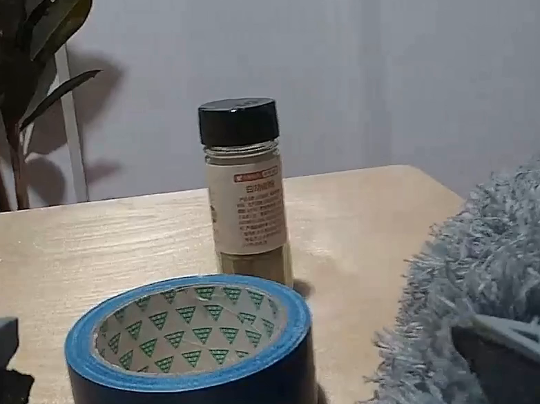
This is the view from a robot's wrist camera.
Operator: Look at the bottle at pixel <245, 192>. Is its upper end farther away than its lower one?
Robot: nope
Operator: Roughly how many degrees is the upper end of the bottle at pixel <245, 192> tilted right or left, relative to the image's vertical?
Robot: left by 6 degrees
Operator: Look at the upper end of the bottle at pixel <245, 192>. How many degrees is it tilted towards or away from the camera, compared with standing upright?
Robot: 0 degrees
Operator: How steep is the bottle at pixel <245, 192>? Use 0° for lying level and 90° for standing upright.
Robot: 90 degrees
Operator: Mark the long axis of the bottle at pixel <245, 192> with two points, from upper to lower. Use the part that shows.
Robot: <235, 97> and <255, 288>
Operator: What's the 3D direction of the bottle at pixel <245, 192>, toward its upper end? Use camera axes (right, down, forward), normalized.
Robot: [-0.09, -0.96, -0.27]
